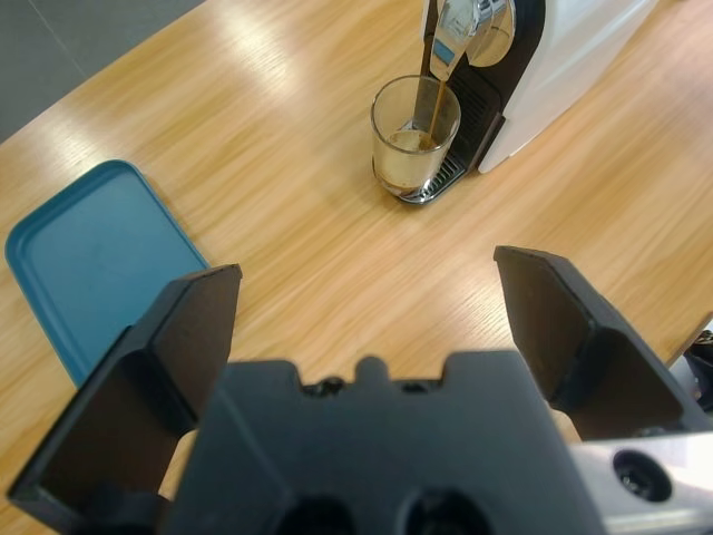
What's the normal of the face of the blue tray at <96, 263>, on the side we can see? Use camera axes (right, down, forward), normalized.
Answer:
x=-0.04, y=-0.25, z=-0.97
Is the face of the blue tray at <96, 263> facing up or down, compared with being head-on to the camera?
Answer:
up
